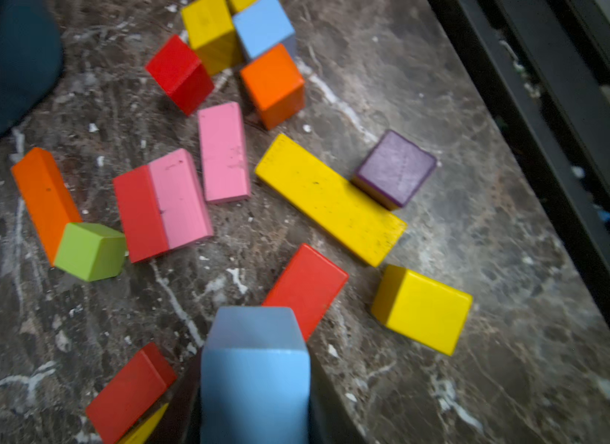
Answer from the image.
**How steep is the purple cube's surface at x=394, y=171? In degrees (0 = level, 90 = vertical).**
1°

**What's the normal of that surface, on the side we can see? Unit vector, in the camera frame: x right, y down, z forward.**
(0.01, -0.05, -1.00)

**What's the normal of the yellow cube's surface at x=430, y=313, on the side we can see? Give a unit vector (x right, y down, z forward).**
(0.01, -0.06, -1.00)

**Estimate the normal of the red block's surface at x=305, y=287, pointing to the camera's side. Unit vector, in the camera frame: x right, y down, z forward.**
(0.00, -0.06, -1.00)

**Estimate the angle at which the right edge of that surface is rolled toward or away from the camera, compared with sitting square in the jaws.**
13° toward

